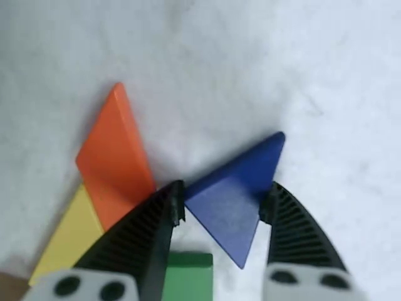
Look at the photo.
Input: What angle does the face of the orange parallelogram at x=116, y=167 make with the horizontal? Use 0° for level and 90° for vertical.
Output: 1°.
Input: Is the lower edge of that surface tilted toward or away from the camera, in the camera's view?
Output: Away from the camera.
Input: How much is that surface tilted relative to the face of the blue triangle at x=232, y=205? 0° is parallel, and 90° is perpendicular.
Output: 5°.
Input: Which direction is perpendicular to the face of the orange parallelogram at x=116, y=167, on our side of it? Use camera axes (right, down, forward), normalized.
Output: x=-0.05, y=0.41, z=-0.91
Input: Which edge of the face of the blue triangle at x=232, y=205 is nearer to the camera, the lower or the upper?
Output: The upper edge.
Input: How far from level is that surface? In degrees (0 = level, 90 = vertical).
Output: 5°.
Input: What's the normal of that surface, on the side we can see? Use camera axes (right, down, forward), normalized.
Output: x=0.03, y=0.42, z=-0.91
